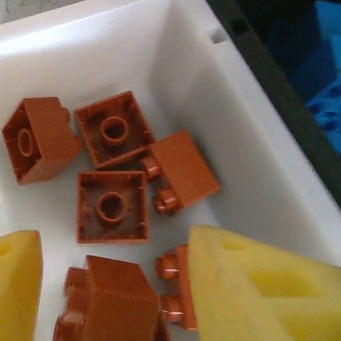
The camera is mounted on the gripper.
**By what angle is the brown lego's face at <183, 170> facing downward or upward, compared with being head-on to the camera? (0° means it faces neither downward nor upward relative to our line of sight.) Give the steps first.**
Normal (right, down, forward): x=0.16, y=-0.29, z=-0.95
Result: 17° up

